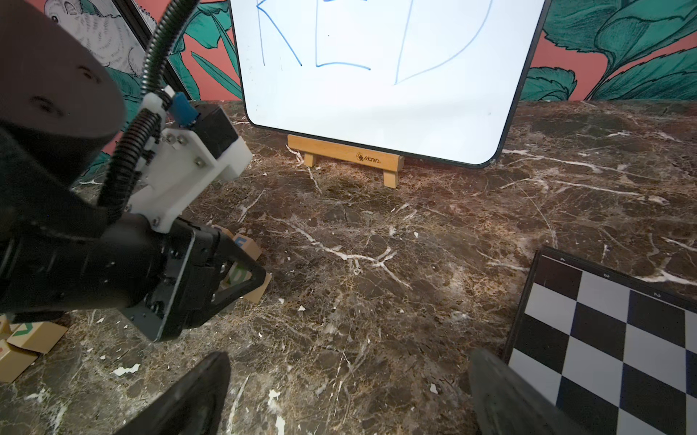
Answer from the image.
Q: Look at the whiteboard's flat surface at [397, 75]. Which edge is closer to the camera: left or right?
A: the right edge
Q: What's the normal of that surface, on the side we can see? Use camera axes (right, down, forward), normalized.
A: [-0.50, 0.39, -0.77]
